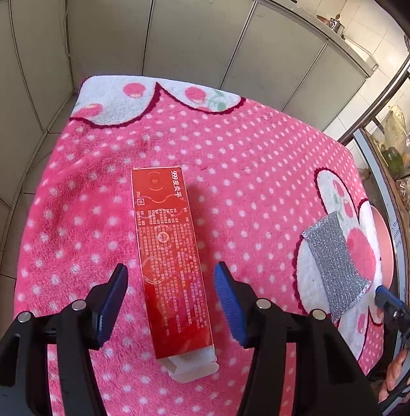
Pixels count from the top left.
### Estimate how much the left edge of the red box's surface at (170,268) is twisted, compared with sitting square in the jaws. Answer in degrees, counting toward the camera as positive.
9

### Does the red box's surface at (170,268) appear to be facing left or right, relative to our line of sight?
right

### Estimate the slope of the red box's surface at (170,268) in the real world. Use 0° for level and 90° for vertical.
1 degree

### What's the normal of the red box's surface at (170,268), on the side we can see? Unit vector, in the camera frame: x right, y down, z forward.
(0.32, -0.42, -0.85)

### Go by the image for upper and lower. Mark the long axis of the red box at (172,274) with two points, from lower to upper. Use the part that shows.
(188,381) and (158,165)

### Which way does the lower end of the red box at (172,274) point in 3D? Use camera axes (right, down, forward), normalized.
(0.19, 0.91, -0.36)

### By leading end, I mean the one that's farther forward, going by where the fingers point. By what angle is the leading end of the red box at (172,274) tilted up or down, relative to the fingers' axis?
up by 54 degrees

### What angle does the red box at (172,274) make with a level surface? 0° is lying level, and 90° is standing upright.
0 degrees

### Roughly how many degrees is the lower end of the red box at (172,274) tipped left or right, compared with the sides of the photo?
right by 8 degrees

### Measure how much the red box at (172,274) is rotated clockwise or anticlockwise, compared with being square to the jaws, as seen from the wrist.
anticlockwise by 10 degrees

